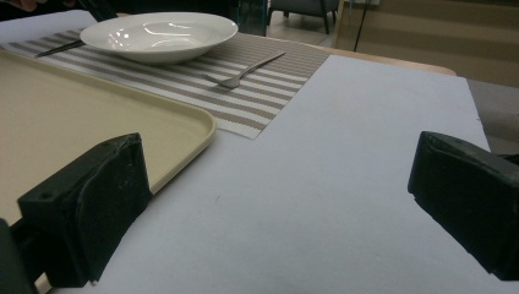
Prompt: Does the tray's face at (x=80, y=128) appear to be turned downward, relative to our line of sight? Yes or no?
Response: no

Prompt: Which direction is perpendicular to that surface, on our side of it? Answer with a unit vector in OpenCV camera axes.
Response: x=0.02, y=-0.78, z=-0.63

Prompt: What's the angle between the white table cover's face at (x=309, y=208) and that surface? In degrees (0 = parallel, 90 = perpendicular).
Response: 2°

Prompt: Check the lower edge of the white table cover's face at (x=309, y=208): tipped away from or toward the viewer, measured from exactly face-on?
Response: toward the viewer

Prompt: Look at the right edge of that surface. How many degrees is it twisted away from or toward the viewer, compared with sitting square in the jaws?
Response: 0°

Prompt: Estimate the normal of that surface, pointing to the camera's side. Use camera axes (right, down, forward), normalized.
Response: x=0.01, y=-0.80, z=-0.60

